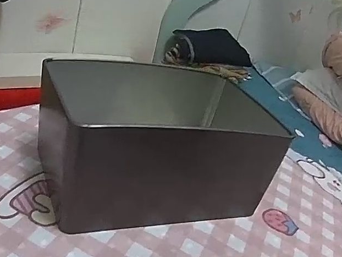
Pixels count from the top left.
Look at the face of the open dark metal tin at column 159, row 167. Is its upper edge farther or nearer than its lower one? nearer
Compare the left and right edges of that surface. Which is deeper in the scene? the right edge
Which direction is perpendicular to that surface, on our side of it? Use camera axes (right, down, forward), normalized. [0.41, 0.52, -0.75]
